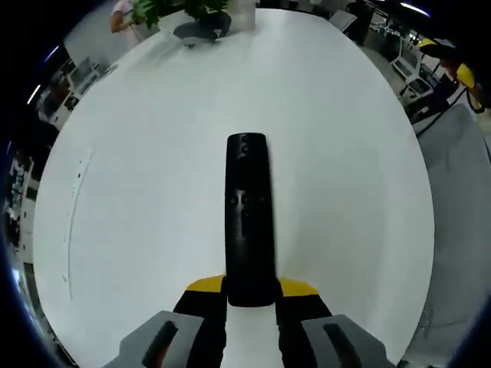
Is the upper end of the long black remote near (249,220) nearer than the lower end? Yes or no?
No.
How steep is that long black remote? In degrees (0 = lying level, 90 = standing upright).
2 deg.
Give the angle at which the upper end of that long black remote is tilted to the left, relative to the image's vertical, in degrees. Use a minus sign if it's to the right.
2
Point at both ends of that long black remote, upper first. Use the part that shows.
(246,133) and (252,306)
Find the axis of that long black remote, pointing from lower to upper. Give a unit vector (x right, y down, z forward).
x=-0.02, y=-0.93, z=0.38
